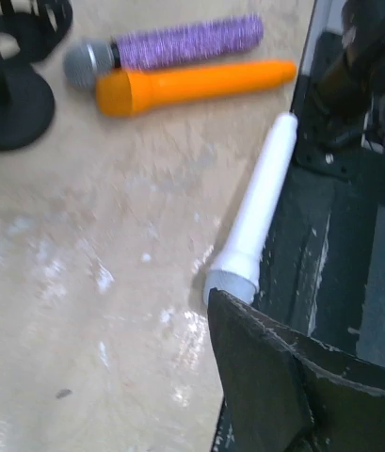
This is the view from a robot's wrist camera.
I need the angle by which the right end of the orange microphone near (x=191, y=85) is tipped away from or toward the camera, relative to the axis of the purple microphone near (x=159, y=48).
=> 0°
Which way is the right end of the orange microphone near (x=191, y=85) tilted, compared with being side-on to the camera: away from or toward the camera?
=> Away
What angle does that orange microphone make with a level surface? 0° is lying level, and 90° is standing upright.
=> 7°
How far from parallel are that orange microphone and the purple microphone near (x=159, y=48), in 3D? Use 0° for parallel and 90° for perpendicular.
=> 3°
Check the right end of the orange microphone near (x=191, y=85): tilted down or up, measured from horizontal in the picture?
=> Up
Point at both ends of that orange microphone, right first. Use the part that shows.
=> (x=296, y=70) and (x=96, y=99)
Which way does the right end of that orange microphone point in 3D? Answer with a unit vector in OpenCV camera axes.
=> [0.87, -0.22, 0.44]
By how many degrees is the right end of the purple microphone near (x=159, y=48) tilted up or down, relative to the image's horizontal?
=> 10° up
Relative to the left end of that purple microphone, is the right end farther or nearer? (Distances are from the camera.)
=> Farther
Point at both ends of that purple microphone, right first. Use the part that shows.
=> (x=263, y=30) and (x=63, y=66)
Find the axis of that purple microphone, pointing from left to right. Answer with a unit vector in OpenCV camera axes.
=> [0.86, -0.27, 0.42]
